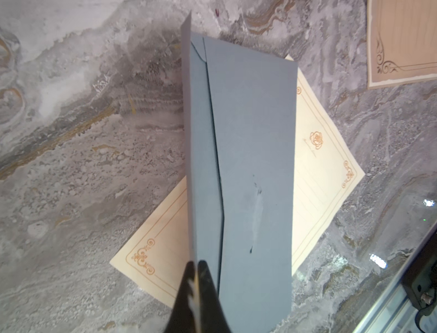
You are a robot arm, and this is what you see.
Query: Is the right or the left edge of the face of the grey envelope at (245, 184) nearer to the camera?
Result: The left edge
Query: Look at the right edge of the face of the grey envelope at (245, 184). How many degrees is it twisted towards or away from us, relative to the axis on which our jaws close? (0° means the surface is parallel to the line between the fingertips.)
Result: 23 degrees away from us
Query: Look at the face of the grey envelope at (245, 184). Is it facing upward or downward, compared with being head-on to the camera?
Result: Downward
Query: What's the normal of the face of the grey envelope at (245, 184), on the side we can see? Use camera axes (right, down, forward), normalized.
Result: [0.49, 0.10, -0.87]
